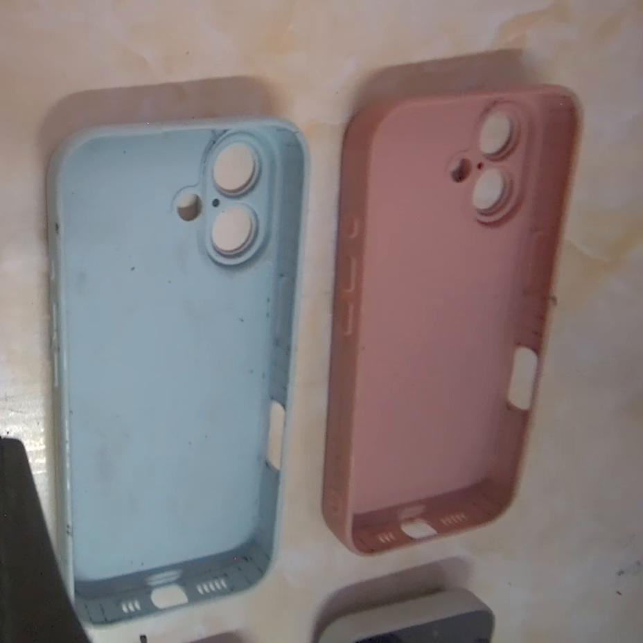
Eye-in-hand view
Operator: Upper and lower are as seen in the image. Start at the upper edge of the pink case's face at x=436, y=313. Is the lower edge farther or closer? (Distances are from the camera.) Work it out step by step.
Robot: Normal (right, down, forward): x=0.69, y=0.35, z=-0.64
Result: Farther.
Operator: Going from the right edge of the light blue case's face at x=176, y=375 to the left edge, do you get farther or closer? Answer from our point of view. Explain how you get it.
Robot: Normal (right, down, forward): x=0.68, y=0.36, z=-0.64
Result: Closer.
